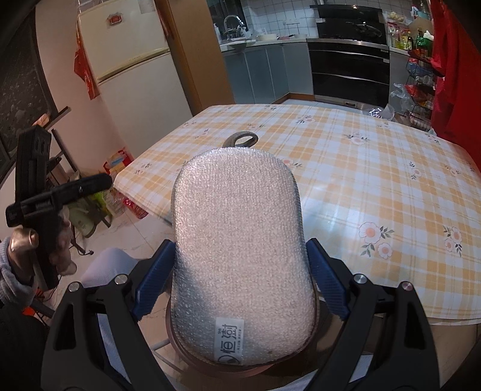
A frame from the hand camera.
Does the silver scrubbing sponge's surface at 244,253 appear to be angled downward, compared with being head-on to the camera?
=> Nope
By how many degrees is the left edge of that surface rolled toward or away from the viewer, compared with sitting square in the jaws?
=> Away from the viewer by 2 degrees
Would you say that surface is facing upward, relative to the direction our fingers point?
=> Yep
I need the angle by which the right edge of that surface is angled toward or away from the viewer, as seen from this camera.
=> Toward the viewer by 1 degree
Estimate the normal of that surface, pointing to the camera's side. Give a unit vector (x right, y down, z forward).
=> [-0.04, -0.48, -0.88]
